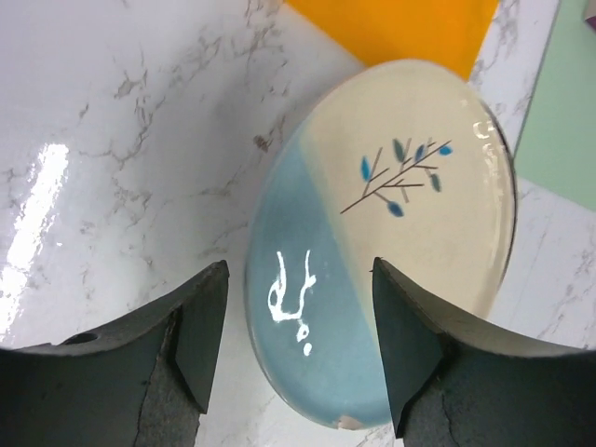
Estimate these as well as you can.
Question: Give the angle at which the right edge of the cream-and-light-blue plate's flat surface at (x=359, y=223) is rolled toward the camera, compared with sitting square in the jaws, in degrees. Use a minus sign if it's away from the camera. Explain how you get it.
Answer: Normal (right, down, forward): (0.53, 0.15, -0.84)
Line between the fingertips: (1.00, -0.01, -0.02)
Result: -33

